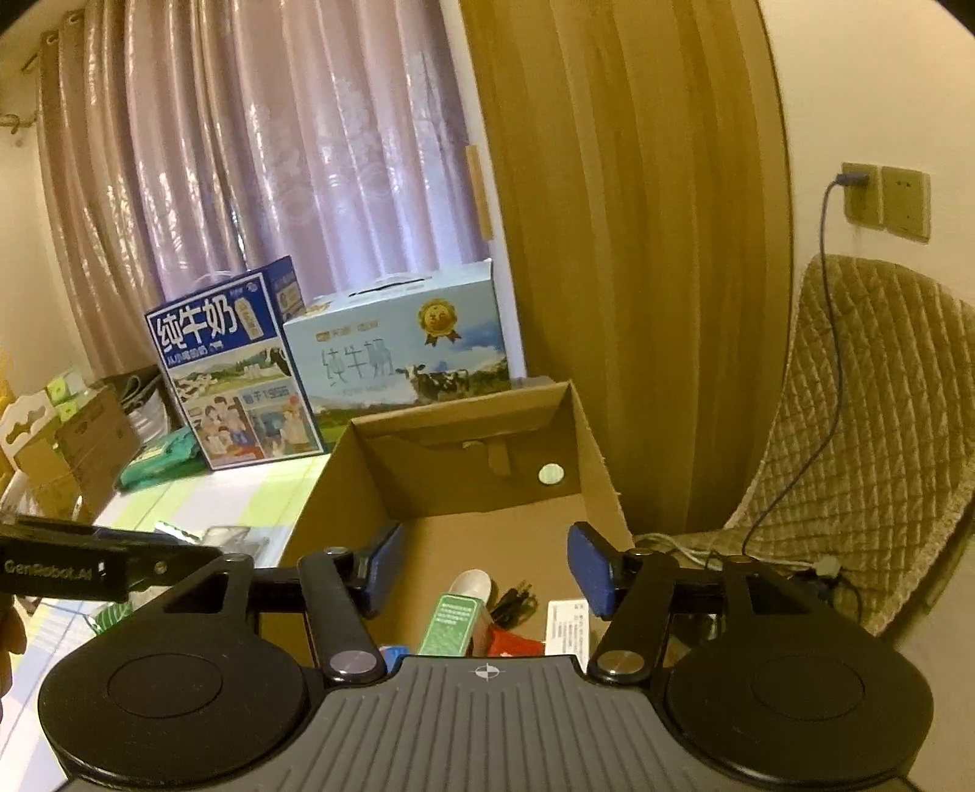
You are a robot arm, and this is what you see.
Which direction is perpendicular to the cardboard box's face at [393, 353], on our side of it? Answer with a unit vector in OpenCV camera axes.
(-0.02, 0.43, -0.90)
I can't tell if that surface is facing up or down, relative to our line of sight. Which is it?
down
